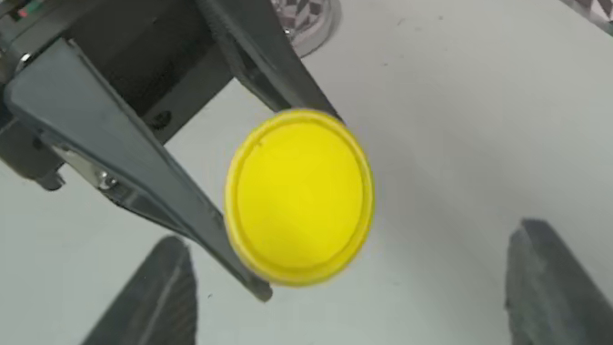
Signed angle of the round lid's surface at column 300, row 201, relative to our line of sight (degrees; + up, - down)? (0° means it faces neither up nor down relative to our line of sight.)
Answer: -3
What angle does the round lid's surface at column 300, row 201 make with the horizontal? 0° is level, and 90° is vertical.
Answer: 43°
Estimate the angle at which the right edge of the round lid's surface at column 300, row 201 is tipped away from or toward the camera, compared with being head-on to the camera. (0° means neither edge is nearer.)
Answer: 6° away
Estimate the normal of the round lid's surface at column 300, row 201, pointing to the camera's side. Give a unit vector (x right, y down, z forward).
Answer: [0.11, 0.02, -0.99]
